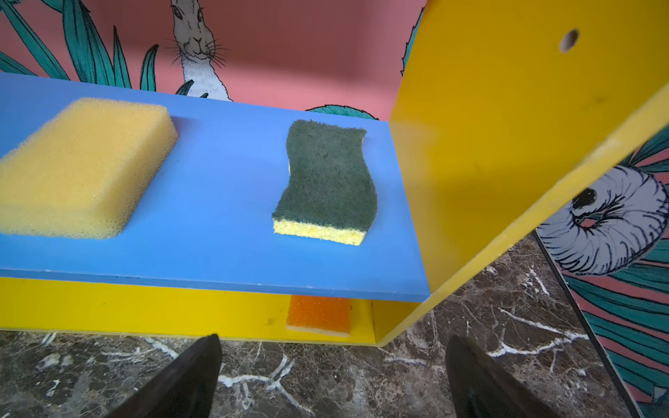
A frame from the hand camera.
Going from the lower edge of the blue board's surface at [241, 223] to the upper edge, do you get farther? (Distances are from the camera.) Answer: Yes
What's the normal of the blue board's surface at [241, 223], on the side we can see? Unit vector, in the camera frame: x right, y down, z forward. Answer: [0.13, -0.64, -0.76]
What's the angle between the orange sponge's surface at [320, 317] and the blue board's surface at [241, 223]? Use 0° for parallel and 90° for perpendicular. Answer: 6 degrees
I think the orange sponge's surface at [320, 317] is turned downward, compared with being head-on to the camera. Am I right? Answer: No
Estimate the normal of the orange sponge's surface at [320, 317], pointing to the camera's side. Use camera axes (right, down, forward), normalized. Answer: [0.12, -0.56, -0.82]
